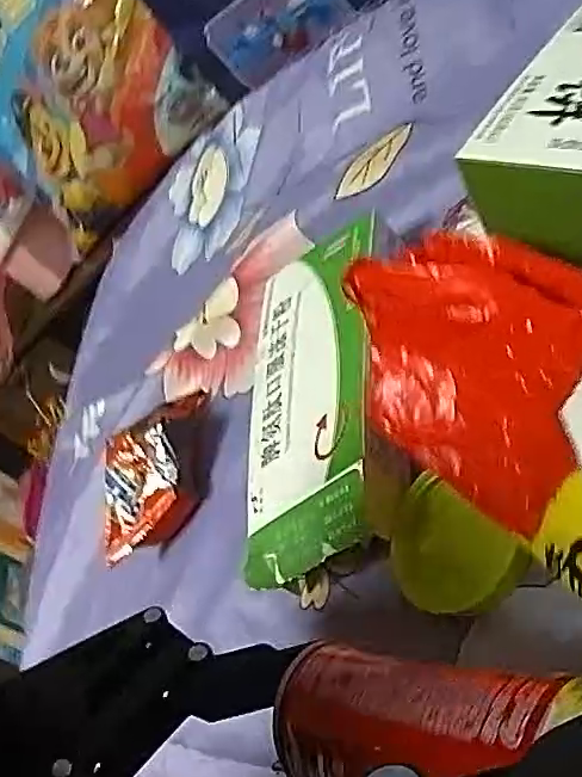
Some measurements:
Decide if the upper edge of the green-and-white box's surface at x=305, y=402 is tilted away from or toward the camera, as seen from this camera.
Away
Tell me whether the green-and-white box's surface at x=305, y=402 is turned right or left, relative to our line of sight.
Left
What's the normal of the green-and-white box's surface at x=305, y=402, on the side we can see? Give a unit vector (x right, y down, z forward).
x=-0.74, y=-0.44, z=-0.50
